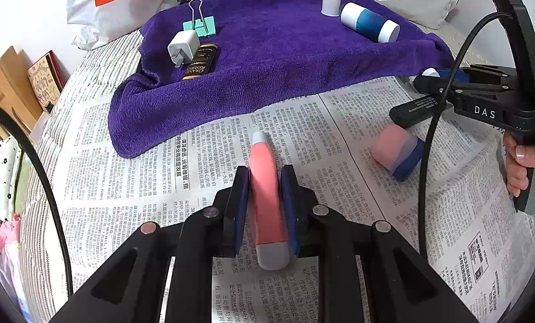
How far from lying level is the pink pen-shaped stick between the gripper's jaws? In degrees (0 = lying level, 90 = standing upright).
1°
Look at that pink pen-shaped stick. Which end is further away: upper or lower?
the upper end
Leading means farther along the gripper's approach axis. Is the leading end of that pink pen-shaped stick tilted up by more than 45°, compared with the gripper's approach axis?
no
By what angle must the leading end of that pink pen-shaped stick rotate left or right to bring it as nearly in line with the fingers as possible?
turn it right by 6°
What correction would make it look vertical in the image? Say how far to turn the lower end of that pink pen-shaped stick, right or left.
turn it left by 6°
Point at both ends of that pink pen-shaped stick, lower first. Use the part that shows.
(274, 270) and (259, 131)
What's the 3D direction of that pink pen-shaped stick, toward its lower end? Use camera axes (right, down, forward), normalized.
[0.11, 0.86, -0.49]
